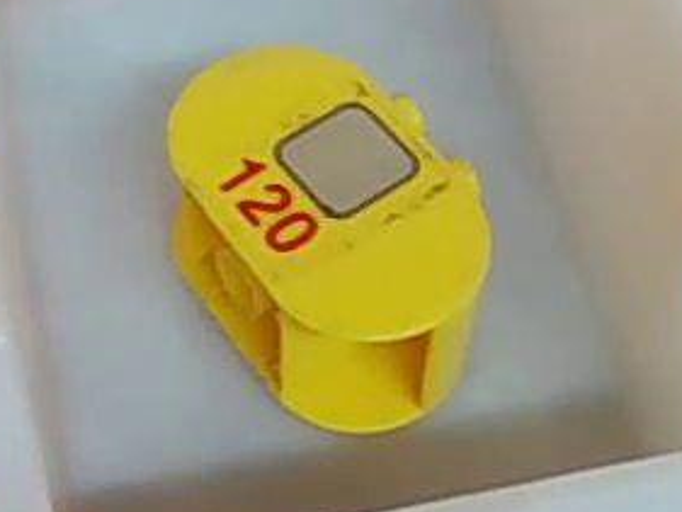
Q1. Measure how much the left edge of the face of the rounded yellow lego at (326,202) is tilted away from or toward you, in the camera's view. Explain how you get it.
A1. Normal (right, down, forward): [0.03, -0.54, -0.84]
Result: 2 degrees toward me.

